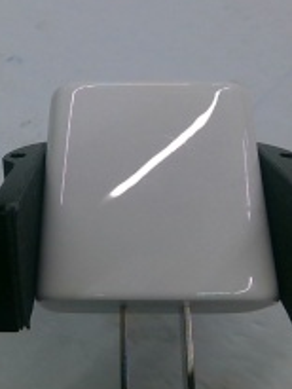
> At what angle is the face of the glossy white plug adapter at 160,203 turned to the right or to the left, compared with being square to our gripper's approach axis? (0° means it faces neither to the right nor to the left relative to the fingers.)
4° to the left
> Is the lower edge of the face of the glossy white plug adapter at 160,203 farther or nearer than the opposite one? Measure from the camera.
Nearer
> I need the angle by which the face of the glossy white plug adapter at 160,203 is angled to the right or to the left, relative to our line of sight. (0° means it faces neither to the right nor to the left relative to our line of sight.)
3° to the right
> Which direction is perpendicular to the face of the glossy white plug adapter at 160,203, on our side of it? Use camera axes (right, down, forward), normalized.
x=0.02, y=-0.31, z=-0.95
